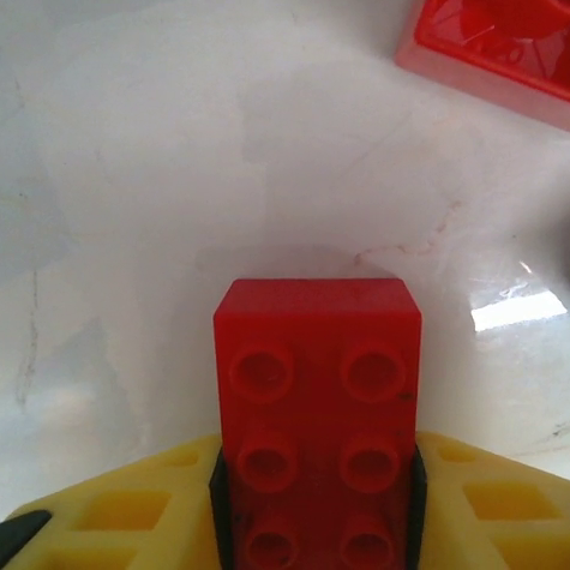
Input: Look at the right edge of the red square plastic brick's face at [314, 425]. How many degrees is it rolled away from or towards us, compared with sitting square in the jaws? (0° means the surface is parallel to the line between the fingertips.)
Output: Away by 1 degree
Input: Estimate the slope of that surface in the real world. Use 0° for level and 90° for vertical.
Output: 2 degrees
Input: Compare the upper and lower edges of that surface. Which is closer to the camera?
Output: Upper
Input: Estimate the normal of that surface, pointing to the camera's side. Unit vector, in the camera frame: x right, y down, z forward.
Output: x=-0.05, y=0.27, z=-0.96
